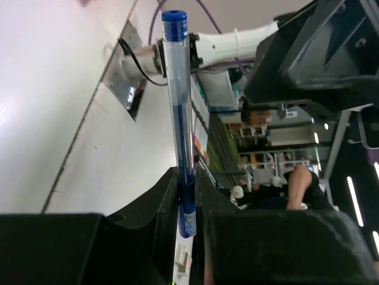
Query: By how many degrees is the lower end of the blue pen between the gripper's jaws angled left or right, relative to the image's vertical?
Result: 4° right
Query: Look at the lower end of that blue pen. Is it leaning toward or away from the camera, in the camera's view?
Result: Away from the camera
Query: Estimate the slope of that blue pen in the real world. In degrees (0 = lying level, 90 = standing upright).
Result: 14°
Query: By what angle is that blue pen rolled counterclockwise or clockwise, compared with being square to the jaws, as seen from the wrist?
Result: 1° counterclockwise
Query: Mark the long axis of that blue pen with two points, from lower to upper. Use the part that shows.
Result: (189, 237) and (175, 10)
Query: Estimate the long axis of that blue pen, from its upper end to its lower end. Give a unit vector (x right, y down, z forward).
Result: (0.04, 0.81, 0.59)
